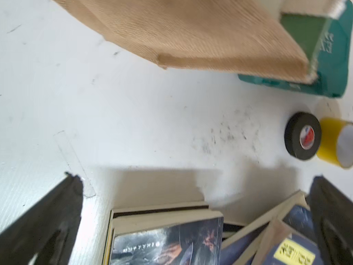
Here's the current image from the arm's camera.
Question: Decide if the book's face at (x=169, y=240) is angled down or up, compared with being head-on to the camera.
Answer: Down.

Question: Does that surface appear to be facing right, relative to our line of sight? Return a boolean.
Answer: True

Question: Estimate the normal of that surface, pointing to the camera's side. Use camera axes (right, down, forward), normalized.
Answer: x=0.39, y=0.26, z=-0.88

